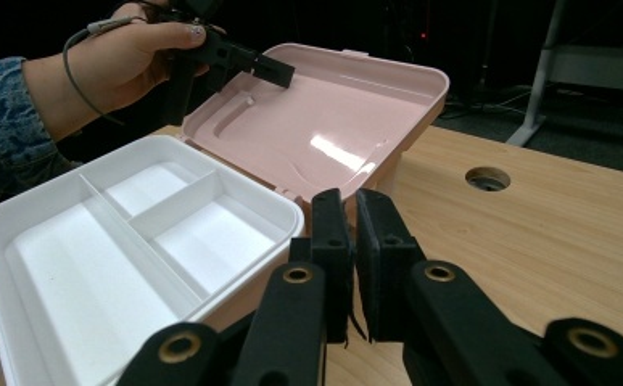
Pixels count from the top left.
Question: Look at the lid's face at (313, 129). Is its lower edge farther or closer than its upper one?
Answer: closer

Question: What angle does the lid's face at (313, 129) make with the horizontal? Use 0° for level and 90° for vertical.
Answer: 14°

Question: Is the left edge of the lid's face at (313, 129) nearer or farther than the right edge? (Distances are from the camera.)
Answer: farther

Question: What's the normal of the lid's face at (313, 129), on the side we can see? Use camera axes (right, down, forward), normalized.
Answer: x=-0.22, y=-0.61, z=-0.76

